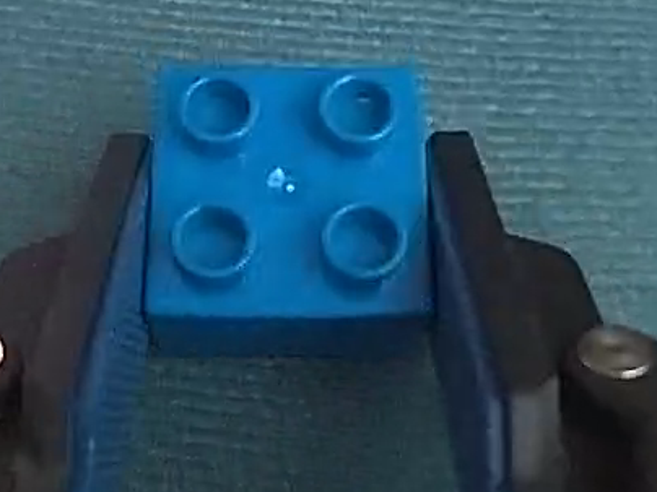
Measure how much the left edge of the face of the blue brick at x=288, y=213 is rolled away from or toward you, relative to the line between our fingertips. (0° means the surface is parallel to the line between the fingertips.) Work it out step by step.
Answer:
Normal (right, down, forward): [0.06, -0.26, -0.96]
Line between the fingertips: [1.00, -0.01, 0.06]
Result: 0 degrees.
